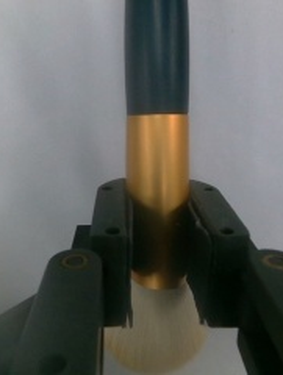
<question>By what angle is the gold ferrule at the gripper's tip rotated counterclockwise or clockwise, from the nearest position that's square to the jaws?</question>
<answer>CCW by 3°</answer>
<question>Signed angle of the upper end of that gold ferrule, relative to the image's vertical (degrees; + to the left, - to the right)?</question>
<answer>1</answer>
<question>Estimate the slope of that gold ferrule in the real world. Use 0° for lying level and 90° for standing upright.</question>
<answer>9°</answer>
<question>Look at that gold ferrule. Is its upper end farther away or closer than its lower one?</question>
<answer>Closer</answer>
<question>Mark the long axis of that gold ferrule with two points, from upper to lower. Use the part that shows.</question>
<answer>(157, 115) and (160, 288)</answer>
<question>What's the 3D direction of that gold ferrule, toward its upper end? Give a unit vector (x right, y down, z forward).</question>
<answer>x=-0.04, y=-0.94, z=-0.34</answer>
